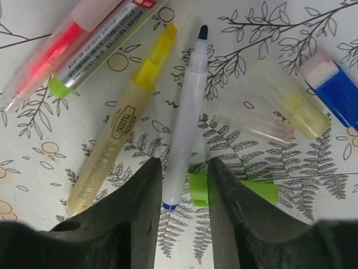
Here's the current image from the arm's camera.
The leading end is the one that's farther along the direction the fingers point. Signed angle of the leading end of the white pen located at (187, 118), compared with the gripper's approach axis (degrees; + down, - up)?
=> -71
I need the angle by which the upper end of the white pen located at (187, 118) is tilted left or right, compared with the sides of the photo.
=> 12° right
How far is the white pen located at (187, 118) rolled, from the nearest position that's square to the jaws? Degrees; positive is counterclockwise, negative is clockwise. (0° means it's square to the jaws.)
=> -11
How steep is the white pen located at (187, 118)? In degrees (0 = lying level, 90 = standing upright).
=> 2°
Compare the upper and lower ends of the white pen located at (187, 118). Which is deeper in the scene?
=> Lower
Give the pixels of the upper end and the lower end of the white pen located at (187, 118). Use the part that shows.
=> (206, 25) and (168, 209)
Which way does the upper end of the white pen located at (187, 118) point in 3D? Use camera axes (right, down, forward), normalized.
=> [0.16, -0.83, -0.54]
